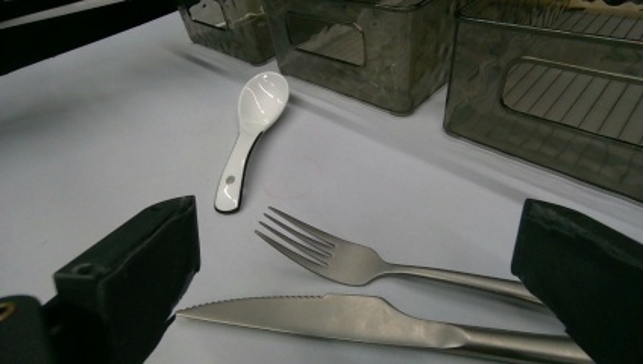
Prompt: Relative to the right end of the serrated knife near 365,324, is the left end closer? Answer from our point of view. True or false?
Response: False

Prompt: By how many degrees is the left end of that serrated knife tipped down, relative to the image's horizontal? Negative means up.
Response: -7

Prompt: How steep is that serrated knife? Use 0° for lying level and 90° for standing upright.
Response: 1 deg

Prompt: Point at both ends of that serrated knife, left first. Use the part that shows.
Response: 180,301 and 590,351

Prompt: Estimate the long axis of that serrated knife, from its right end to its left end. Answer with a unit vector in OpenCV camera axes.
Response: (-0.97, -0.01, 0.25)

